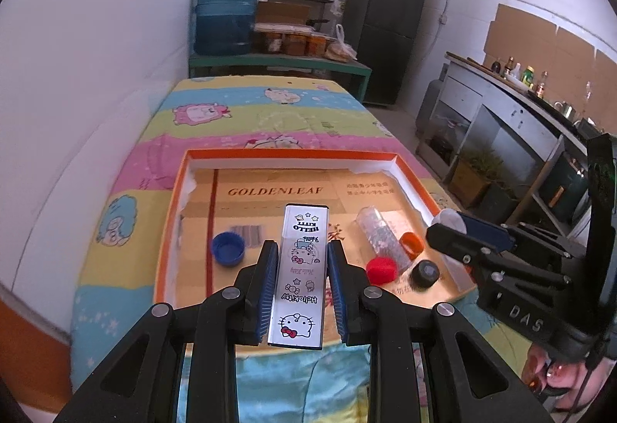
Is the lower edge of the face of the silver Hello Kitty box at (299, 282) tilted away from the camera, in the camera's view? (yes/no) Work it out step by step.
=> Normal (right, down, forward): (0.02, -0.54, -0.84)
Result: no
